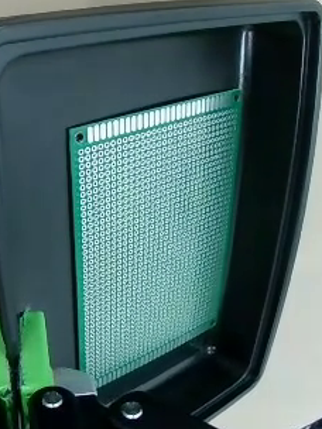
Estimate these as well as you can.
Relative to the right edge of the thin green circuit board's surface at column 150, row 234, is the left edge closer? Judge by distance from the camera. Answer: yes
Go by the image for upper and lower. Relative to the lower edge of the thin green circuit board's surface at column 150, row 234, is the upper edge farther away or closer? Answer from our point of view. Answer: closer
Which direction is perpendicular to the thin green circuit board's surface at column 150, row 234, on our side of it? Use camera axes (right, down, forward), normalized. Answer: [0.64, 0.39, -0.66]
